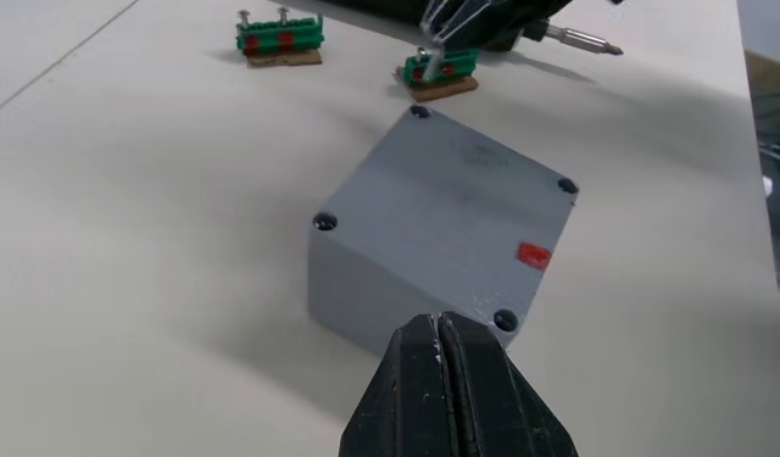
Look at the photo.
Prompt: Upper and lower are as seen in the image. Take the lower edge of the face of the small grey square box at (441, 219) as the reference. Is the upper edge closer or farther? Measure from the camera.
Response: farther

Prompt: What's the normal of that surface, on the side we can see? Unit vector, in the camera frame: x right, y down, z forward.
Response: x=0.19, y=-0.63, z=-0.75

